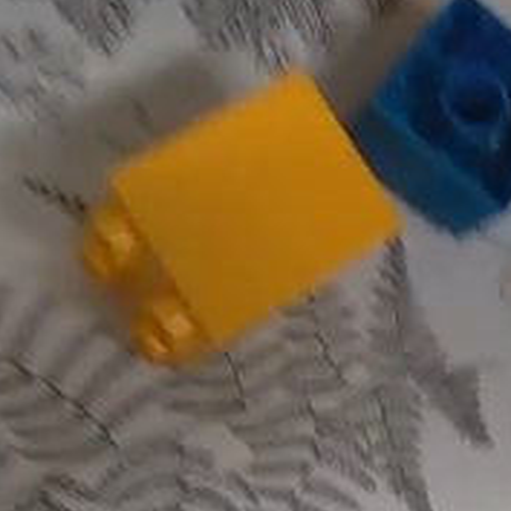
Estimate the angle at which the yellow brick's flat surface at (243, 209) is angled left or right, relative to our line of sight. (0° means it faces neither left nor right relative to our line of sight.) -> 15 deg right.
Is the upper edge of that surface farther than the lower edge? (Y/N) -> Y
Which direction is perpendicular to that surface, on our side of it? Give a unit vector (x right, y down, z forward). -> x=0.26, y=-0.24, z=-0.94
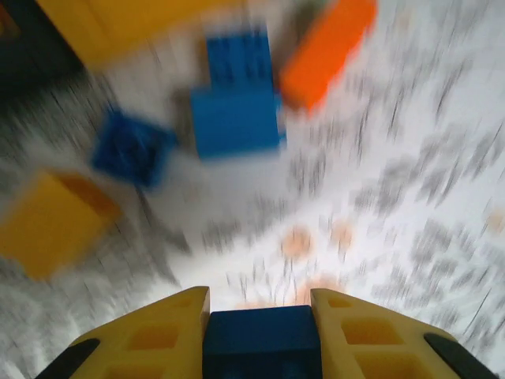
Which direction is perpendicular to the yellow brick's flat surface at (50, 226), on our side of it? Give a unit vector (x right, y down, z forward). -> x=0.08, y=0.01, z=-1.00
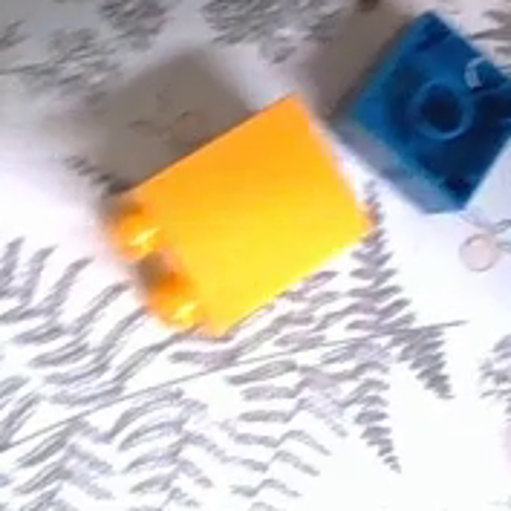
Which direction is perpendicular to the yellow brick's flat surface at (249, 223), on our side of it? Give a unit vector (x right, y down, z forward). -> x=0.25, y=-0.02, z=-0.97
